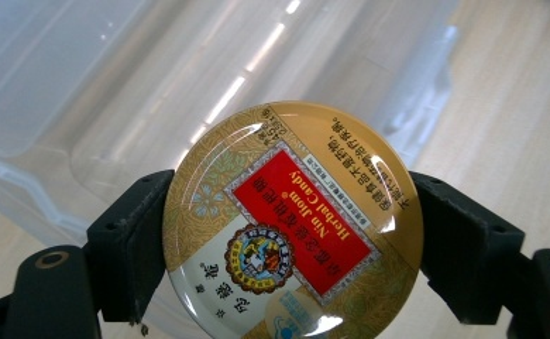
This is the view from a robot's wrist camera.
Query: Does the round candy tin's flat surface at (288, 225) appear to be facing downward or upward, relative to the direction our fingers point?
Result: Up.
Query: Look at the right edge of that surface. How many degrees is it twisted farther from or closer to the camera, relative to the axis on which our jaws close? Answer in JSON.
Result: {"direction": "none", "degrees": 0}
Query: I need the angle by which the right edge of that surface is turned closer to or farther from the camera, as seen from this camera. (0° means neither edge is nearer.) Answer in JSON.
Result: {"direction": "farther", "degrees": 5}
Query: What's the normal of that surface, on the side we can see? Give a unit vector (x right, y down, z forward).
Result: (0.04, -0.05, -1.00)
